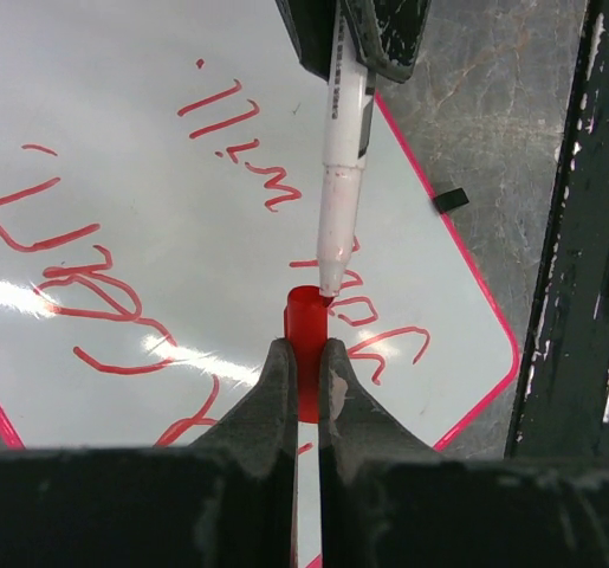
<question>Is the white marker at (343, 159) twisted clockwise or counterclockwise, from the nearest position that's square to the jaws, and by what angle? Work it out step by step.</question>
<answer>Ends: upper (356, 4); lower (331, 296)
Axis, lower to upper (right, down, forward): [0.07, -0.97, -0.22]
Fingers: [0.01, -0.77, 0.64]
Result: CW by 6°</answer>
